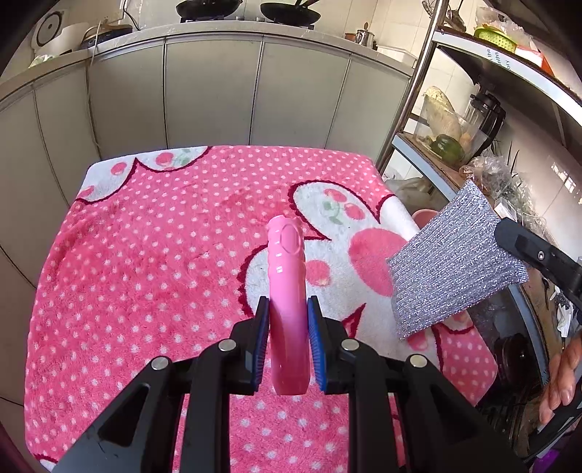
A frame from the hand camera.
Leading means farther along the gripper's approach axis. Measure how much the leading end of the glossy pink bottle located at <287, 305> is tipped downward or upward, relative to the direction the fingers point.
Upward by 47 degrees.
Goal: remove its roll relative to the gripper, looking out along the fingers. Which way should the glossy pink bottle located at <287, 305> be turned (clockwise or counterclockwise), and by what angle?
Turn it clockwise by 4 degrees.
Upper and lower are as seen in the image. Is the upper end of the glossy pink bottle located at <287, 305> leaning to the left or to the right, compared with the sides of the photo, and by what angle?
To the left by 3 degrees.
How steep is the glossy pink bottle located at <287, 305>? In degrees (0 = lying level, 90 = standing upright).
12 degrees.
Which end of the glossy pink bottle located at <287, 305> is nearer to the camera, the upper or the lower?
The lower end.
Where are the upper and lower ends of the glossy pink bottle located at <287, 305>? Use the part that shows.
<283, 215> and <292, 394>
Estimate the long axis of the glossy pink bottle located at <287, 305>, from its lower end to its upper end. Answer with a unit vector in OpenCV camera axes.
x=-0.05, y=-0.86, z=0.50
